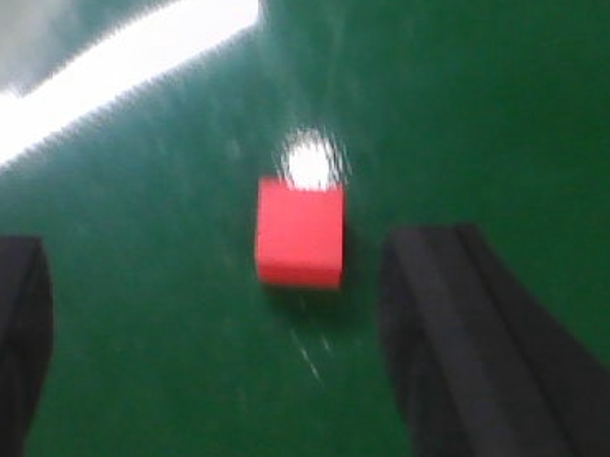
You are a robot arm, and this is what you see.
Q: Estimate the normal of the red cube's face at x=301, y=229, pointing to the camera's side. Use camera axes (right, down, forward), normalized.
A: (-0.01, -0.35, -0.94)
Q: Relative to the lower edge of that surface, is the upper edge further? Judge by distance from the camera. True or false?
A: true
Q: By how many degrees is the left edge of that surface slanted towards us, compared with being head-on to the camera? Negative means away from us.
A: -1
